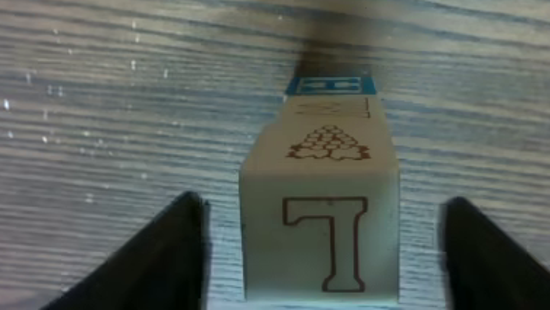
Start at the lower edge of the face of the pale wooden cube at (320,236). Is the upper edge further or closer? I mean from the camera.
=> closer
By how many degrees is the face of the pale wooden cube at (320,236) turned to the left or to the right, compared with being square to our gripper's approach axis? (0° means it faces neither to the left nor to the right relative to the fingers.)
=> 2° to the left
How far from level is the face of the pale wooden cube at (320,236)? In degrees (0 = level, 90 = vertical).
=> 9°
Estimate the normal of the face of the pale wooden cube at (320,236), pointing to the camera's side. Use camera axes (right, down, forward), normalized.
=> [-0.16, 0.20, -0.97]
